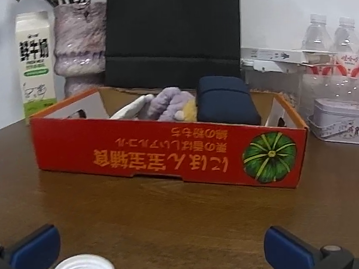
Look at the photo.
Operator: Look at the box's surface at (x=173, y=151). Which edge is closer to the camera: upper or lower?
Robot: upper
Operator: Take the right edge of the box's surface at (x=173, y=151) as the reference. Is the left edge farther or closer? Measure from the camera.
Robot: farther
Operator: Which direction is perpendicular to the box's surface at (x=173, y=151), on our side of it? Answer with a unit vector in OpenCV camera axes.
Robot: x=-0.14, y=0.34, z=-0.93
